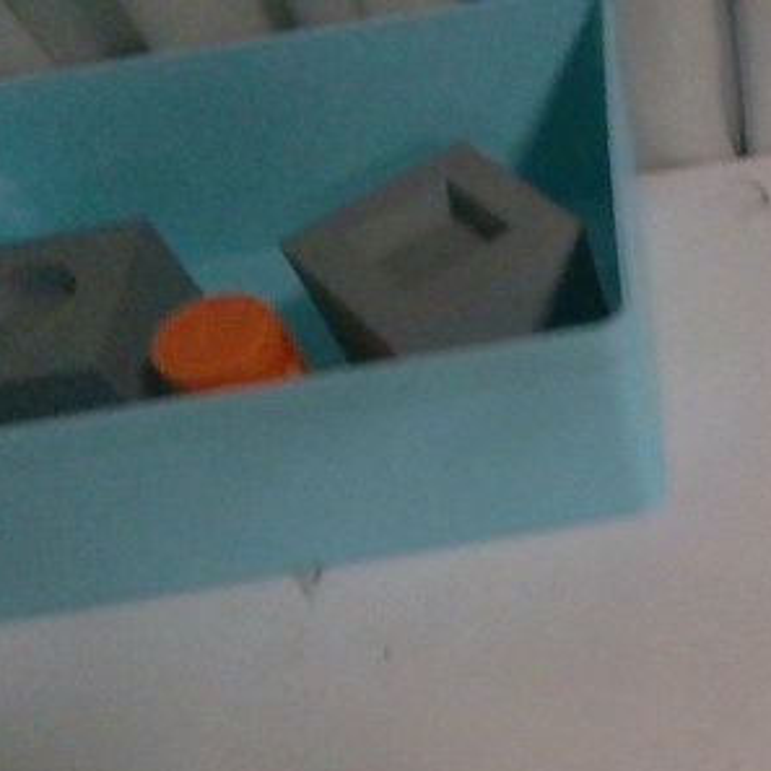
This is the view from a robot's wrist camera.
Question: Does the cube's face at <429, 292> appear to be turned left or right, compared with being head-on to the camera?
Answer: left

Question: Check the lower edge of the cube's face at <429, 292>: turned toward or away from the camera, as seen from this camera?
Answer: toward

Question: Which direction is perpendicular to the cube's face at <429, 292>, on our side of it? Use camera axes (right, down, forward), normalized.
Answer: [-0.31, -0.68, -0.67]

